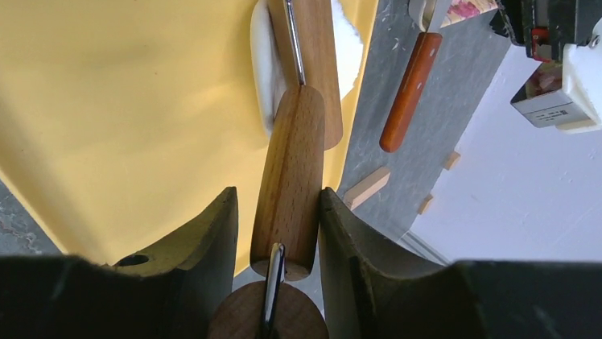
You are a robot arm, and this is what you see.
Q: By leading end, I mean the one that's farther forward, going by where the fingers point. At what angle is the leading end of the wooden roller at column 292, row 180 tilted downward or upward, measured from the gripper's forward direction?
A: 1 degree down
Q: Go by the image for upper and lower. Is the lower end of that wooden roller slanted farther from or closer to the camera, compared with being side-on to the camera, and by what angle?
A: 39 degrees closer
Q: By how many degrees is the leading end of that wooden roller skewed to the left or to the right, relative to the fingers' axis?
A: 8 degrees right
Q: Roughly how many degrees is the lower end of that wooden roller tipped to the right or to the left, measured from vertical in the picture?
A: 8 degrees left
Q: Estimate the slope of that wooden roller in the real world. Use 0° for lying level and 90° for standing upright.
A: 41 degrees
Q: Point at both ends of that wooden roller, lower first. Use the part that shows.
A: column 278, row 278 and column 305, row 86
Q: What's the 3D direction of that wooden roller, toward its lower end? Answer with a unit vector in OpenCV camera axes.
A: [-0.10, 0.78, -0.62]
